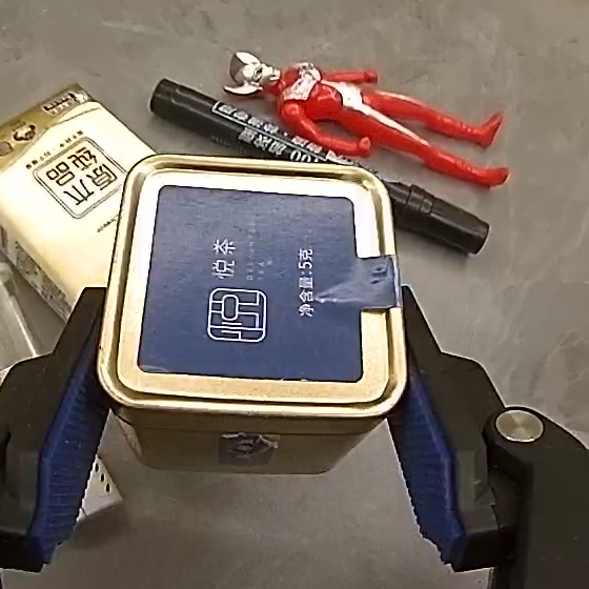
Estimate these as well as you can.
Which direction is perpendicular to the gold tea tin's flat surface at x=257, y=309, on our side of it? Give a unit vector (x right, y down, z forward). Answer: (0.14, -0.41, -0.90)
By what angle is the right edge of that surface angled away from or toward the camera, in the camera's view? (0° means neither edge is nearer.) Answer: away by 5 degrees
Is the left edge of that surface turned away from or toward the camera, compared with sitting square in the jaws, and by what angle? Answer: toward by 3 degrees
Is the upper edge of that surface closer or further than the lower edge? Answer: further
